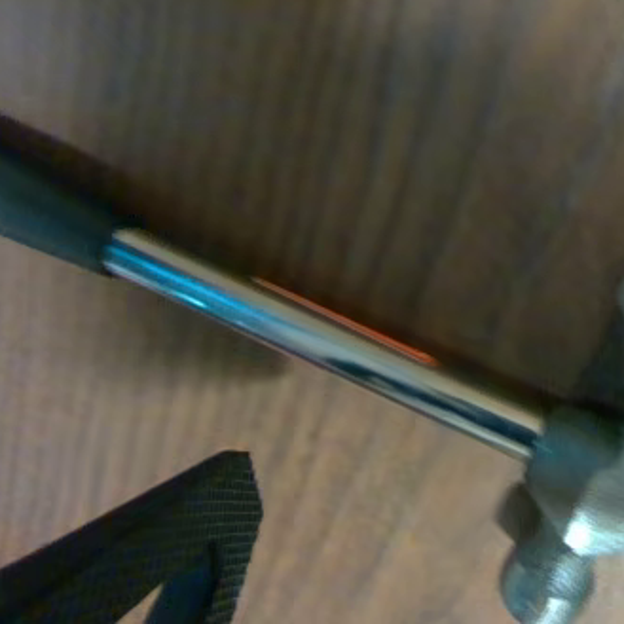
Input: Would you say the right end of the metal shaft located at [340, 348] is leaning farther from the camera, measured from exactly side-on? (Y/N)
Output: N
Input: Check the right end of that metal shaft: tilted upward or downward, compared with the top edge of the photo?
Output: Down.
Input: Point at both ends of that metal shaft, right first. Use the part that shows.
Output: [539, 436] and [108, 244]
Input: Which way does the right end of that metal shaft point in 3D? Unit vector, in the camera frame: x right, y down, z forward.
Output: (0.85, 0.40, -0.33)
